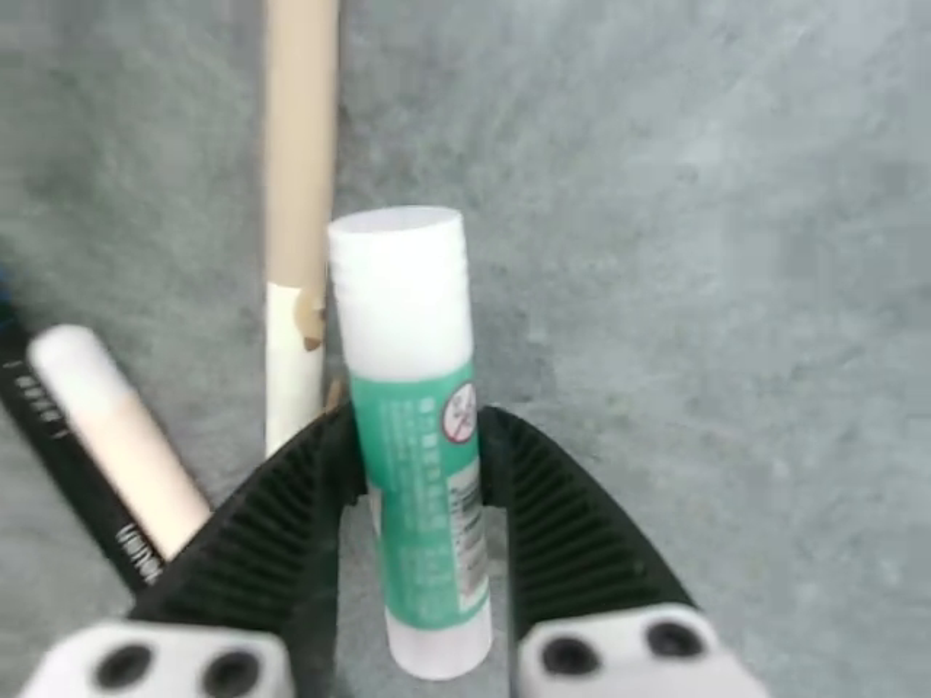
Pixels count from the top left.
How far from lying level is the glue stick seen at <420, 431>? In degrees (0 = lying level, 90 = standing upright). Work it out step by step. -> Ends: upper <395, 207>; lower <447, 679>
Axis, lower to upper (right, down, forward): x=-0.08, y=-0.94, z=-0.33
Up: x=0.03, y=0.40, z=-0.92
Result: 4 degrees.
